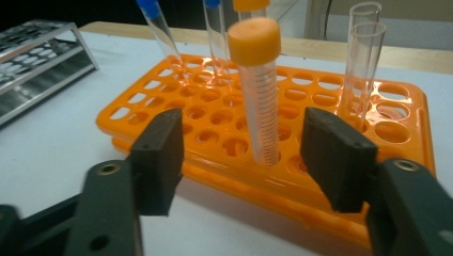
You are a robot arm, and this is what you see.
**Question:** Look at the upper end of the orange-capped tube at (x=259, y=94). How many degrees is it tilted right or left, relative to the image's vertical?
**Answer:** left by 6°

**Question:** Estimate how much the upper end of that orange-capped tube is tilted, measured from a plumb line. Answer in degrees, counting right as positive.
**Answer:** -3

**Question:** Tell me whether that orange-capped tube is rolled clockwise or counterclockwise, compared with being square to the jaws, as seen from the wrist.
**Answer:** counterclockwise

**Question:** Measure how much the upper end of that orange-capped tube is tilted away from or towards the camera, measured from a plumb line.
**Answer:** towards the camera by 3°

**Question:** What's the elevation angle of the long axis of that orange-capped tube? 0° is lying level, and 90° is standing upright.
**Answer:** 86°

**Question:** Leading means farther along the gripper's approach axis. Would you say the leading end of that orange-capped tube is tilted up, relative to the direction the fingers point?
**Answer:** no

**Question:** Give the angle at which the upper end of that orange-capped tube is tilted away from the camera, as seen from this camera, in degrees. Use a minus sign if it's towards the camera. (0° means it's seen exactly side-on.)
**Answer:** -44

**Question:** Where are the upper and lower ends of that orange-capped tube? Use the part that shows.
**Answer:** (x=251, y=18) and (x=267, y=166)

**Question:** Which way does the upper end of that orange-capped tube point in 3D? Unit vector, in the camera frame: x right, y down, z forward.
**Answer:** (-0.19, -0.67, -0.72)

